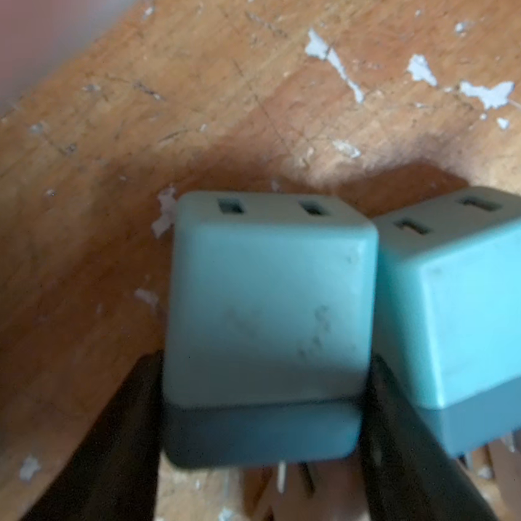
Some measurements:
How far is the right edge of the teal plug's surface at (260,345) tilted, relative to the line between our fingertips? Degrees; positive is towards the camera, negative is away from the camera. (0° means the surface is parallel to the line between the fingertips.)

-10

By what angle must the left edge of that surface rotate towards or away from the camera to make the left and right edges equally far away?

turn it 12 degrees away from the camera

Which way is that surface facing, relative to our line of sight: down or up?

down

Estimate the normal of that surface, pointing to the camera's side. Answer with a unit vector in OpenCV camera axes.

(0.19, 0.31, -0.93)

